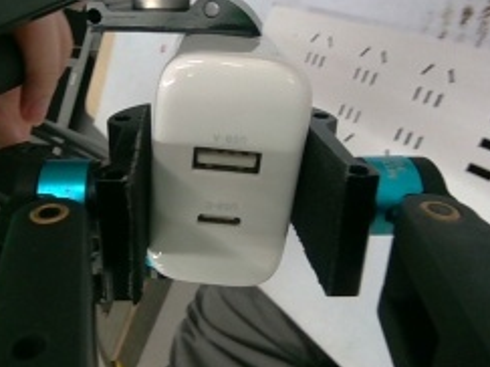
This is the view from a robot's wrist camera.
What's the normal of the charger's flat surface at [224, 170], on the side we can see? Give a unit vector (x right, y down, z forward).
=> (0.11, 0.41, -0.91)
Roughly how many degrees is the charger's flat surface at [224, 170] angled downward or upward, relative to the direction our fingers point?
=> 1 deg down
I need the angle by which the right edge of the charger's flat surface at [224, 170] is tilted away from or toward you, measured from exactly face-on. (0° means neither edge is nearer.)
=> 4 deg away
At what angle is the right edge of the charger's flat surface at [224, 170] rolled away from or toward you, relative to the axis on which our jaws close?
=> 3 deg toward
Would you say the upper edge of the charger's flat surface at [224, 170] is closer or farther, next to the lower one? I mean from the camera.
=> closer
